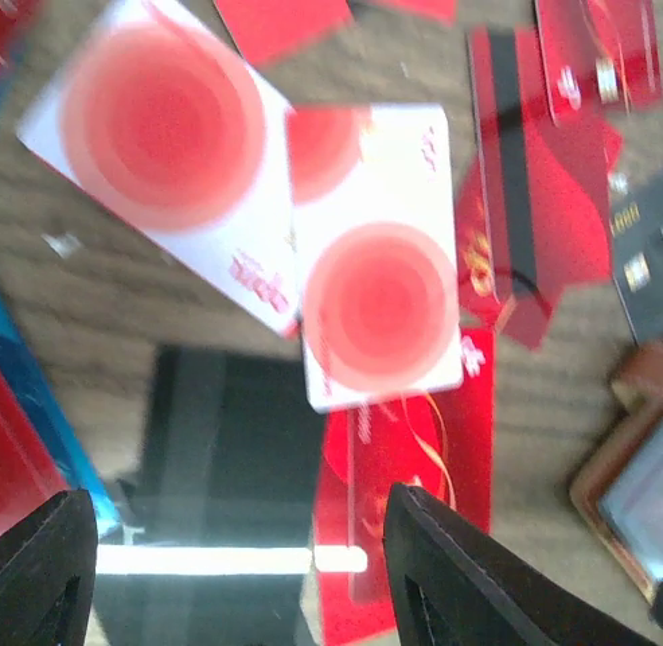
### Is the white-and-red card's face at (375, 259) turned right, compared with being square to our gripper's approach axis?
Yes.

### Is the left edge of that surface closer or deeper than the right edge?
Closer.

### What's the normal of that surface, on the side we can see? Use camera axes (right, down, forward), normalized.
x=0.47, y=0.05, z=-0.88

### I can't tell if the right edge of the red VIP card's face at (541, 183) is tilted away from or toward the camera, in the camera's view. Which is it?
Away.

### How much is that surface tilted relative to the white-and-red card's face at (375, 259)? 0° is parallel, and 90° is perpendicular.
0°.

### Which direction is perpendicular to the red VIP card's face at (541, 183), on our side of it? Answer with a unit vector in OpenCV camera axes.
x=0.46, y=0.06, z=-0.88

